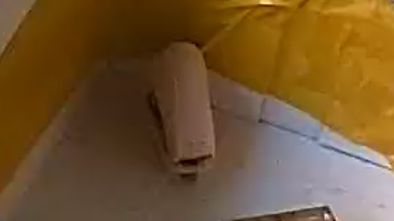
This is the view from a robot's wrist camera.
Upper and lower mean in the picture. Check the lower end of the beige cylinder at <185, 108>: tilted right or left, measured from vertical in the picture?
Right

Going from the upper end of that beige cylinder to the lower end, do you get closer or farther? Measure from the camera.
Closer

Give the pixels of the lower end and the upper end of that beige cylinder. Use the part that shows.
<196, 175> and <175, 41>

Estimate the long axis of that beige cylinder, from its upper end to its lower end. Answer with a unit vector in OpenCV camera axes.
x=0.16, y=0.95, z=-0.27

